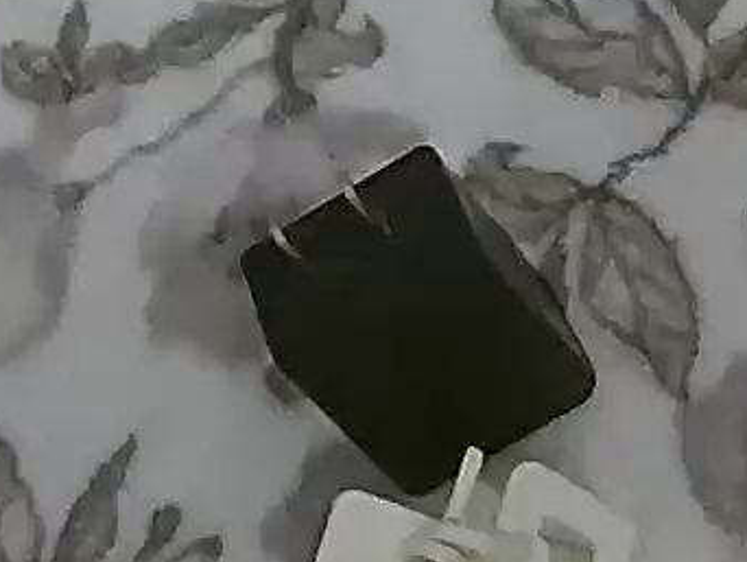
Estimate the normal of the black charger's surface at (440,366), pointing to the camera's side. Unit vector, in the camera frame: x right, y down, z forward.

[0.28, 0.66, -0.69]

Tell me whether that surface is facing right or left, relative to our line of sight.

Right

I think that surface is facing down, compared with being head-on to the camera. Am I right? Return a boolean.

True

